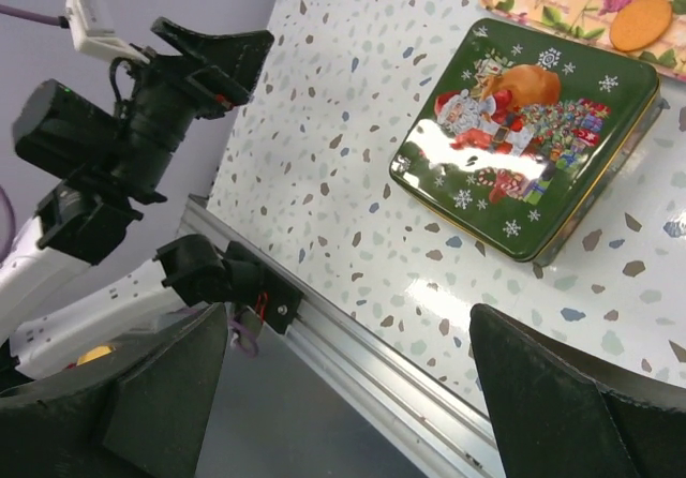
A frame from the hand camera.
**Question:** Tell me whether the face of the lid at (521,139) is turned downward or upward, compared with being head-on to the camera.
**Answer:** upward

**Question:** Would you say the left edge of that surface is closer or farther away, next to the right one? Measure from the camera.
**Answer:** farther away

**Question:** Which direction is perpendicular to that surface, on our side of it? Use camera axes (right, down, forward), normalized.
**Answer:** (-0.64, -0.15, -0.75)

